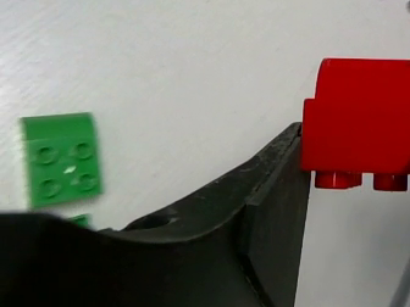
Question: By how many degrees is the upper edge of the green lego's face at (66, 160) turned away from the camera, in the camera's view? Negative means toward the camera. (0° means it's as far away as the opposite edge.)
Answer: 7

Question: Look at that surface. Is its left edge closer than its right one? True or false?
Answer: True

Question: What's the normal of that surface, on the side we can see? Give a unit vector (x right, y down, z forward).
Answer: (0.39, -0.13, -0.91)

